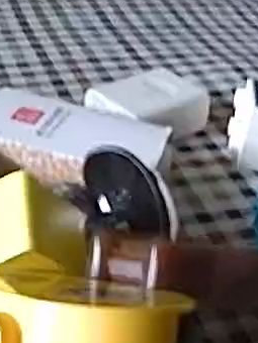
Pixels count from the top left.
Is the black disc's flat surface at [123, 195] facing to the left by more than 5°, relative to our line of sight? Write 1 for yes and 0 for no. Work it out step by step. Normal (right, down, forward): [-0.37, -0.37, -0.85]
Result: 1
